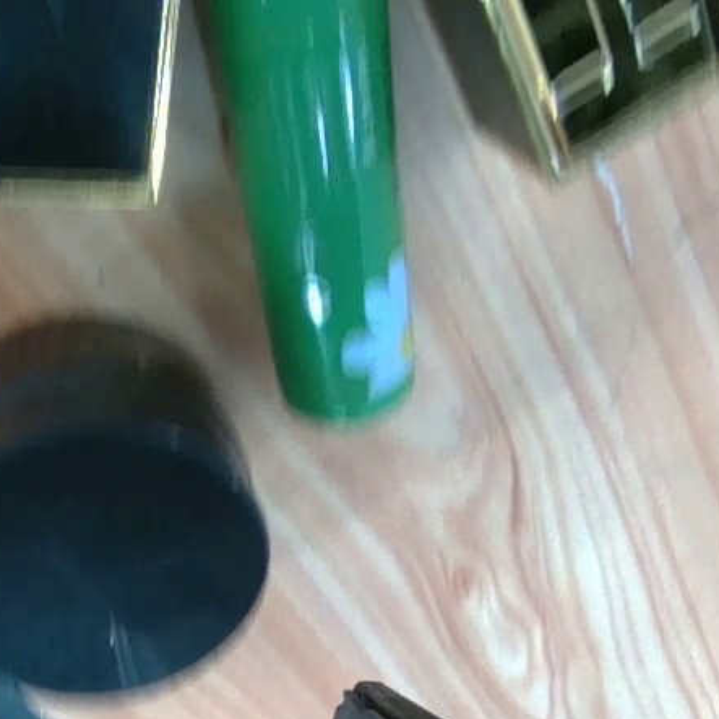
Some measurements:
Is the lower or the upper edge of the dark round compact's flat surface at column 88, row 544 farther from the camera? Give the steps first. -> Normal (right, down, forward): [0.29, 0.40, -0.87]
Result: the lower edge
